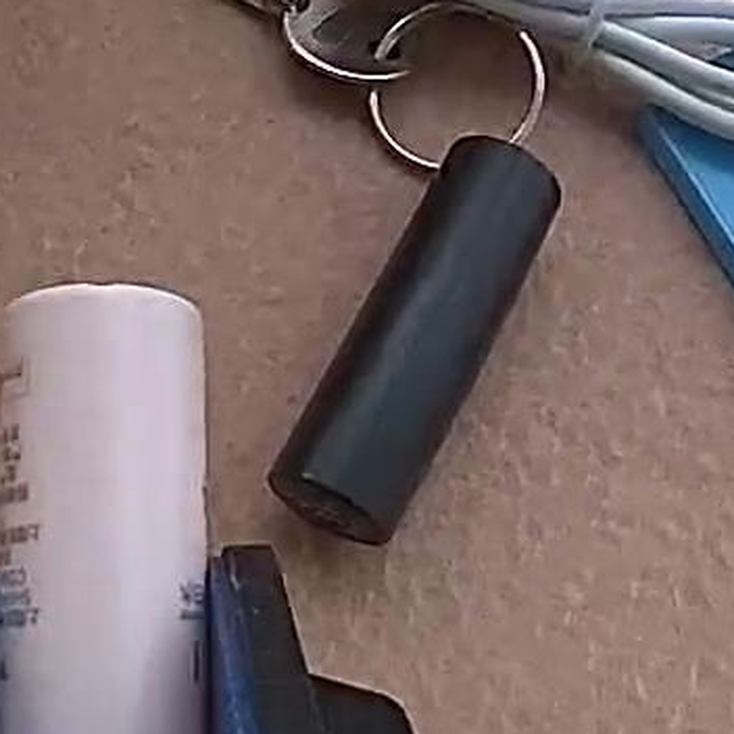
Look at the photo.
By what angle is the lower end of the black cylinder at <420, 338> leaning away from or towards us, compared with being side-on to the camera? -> Towards us by 22°
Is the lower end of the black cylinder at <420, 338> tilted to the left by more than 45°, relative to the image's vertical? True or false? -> False
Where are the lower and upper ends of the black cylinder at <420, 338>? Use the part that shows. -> <321, 528> and <514, 145>
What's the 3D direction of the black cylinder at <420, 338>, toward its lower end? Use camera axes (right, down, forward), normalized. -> x=-0.44, y=0.84, z=-0.33
